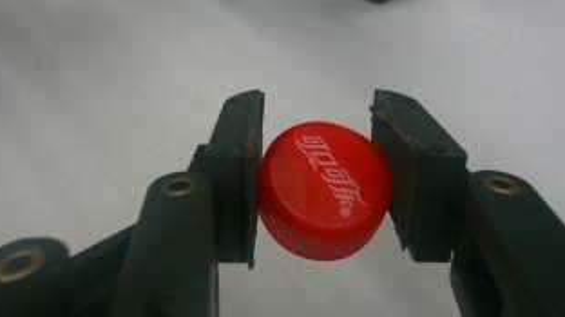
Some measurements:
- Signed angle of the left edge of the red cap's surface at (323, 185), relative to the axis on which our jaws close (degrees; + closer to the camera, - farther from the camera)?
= 2
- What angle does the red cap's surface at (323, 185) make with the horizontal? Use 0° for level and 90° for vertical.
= 10 degrees
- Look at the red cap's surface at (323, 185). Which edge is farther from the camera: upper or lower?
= upper
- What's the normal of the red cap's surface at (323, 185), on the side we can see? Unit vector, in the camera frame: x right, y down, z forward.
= x=0.04, y=-0.48, z=-0.87
